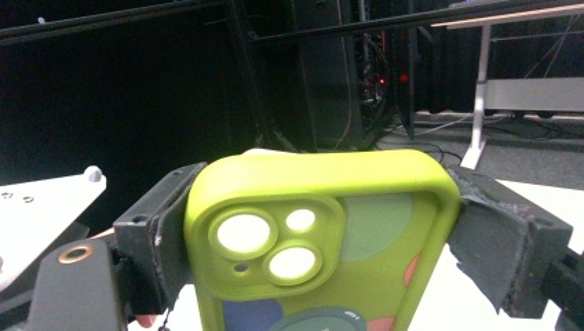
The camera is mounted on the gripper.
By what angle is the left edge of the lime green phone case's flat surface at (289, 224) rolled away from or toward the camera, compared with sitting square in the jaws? 9° toward the camera.
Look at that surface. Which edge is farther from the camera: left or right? The right edge.
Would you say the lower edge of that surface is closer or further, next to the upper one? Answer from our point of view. Further.
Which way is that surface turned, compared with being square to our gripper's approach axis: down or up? Down.
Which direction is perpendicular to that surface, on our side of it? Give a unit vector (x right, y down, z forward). [0.16, 0.46, -0.87]
